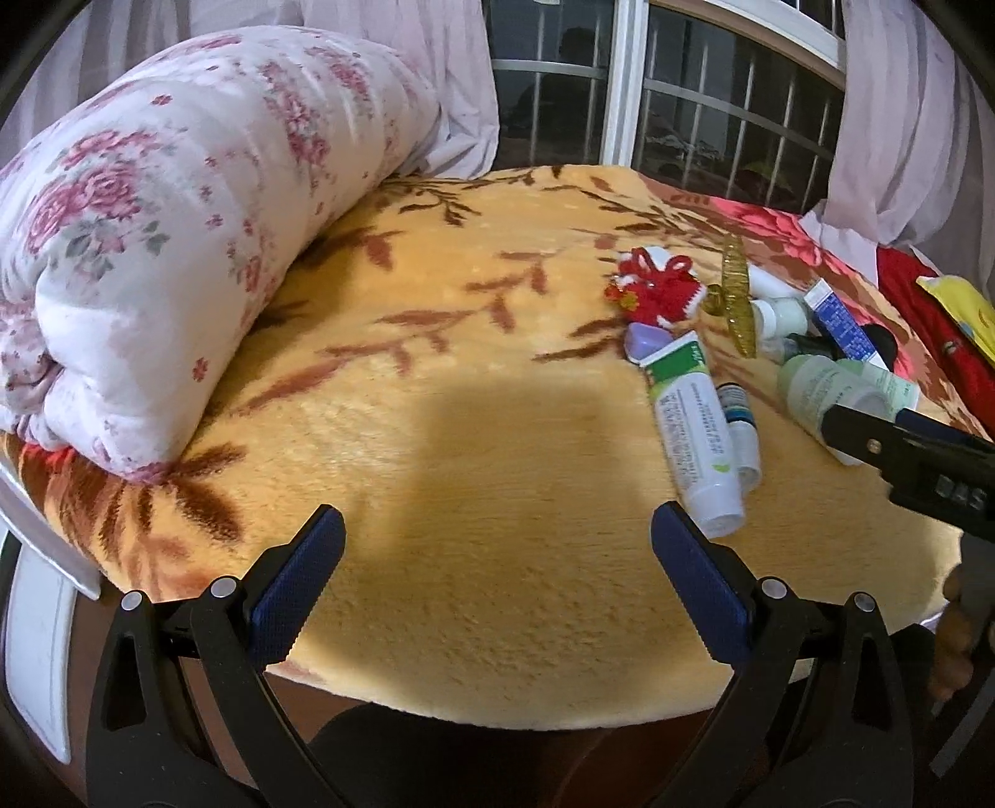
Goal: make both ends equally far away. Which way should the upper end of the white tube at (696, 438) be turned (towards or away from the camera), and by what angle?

Turn it 42° towards the camera

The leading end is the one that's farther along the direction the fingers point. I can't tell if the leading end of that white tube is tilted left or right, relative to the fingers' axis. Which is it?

Right

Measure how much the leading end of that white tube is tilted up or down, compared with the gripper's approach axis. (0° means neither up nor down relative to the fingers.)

28° up

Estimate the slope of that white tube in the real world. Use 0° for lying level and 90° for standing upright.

0°

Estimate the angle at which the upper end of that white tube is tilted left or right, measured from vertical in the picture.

16° left

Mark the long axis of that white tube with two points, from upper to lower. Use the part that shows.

(665, 341) and (720, 537)

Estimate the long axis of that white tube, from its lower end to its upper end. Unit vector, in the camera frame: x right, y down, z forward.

x=0.13, y=-0.68, z=0.72

